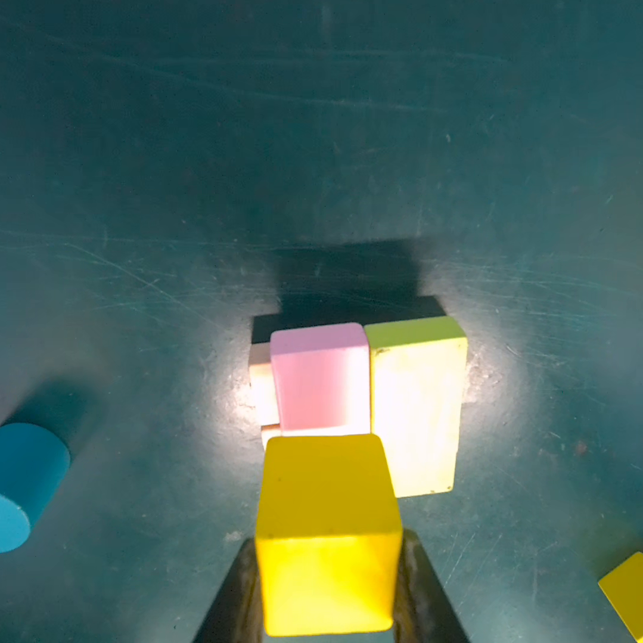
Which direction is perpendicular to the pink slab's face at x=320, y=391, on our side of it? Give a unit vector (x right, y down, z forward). (0.04, 0.39, -0.92)
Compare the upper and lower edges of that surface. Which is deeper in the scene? The lower edge.
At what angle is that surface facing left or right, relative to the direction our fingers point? Right by 2 degrees.
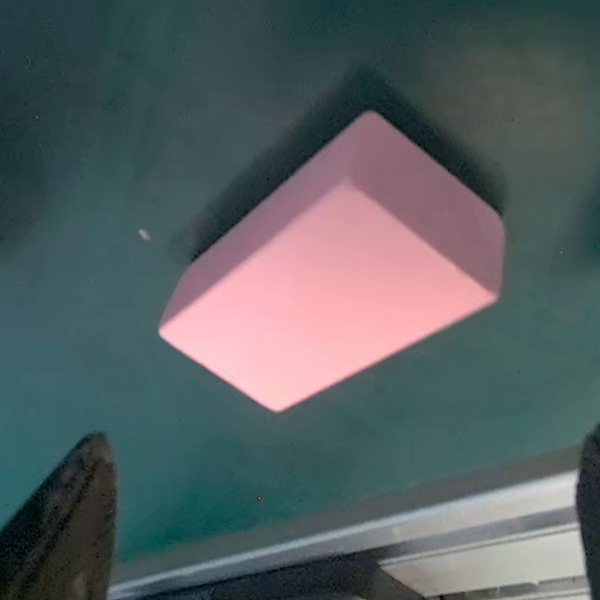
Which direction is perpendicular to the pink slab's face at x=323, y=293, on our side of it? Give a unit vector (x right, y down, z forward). (-0.27, 0.78, -0.56)
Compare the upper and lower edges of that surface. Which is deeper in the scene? The lower edge.
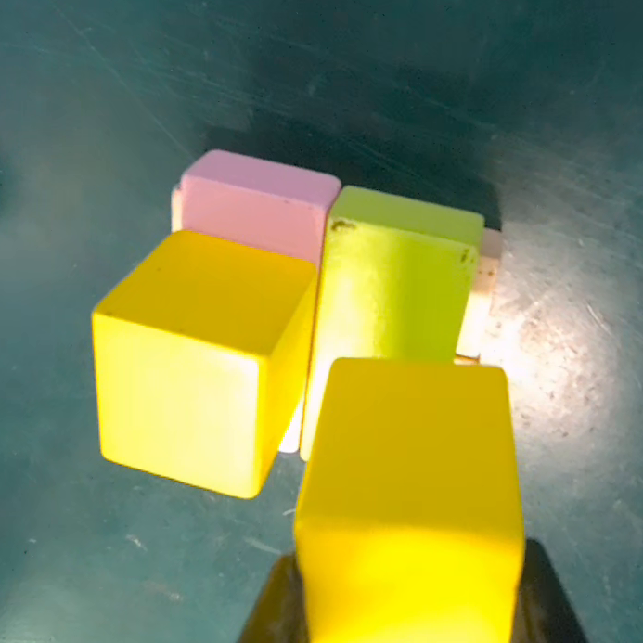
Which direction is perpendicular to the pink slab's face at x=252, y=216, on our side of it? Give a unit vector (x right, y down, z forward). (-0.25, 0.44, -0.86)
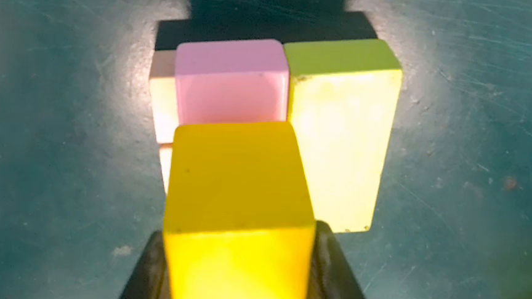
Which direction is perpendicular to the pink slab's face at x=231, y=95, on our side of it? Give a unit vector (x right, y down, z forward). (0.12, 0.57, -0.81)
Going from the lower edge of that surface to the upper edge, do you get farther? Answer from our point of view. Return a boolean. False
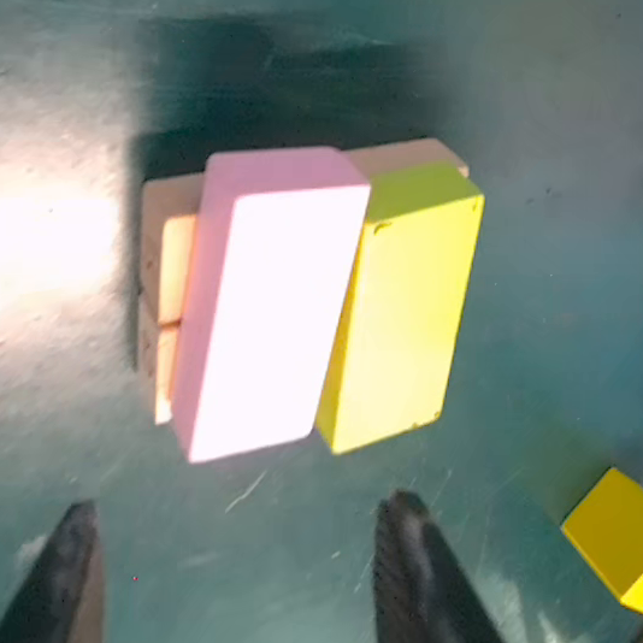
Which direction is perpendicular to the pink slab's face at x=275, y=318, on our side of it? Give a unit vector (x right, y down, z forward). (0.45, 0.60, -0.67)
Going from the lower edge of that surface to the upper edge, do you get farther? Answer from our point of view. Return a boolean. False
